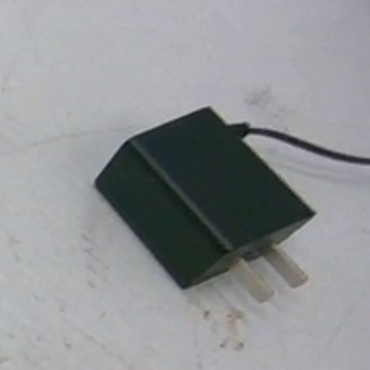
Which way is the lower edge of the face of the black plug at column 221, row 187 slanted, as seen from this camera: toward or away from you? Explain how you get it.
Normal (right, down, forward): (0.43, -0.55, -0.72)
Result: toward
